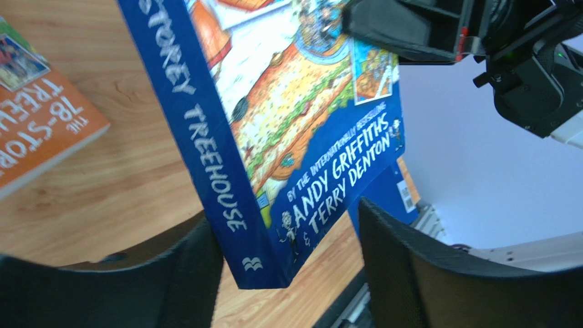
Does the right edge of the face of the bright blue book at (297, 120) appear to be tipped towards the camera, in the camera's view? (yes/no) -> no
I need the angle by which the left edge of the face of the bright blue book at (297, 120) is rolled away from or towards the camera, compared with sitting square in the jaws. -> 47° towards
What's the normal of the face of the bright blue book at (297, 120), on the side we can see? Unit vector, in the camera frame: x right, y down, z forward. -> x=0.72, y=-0.02, z=-0.69
